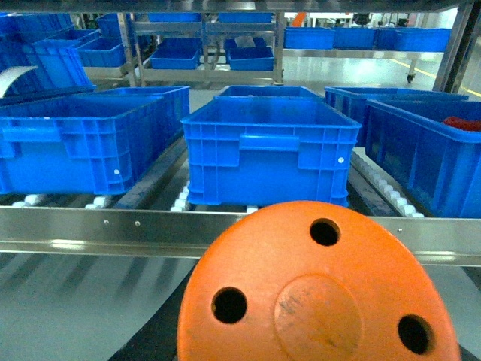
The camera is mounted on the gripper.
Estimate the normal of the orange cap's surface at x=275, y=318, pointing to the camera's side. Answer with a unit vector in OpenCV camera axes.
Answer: (-0.07, -0.54, -0.84)
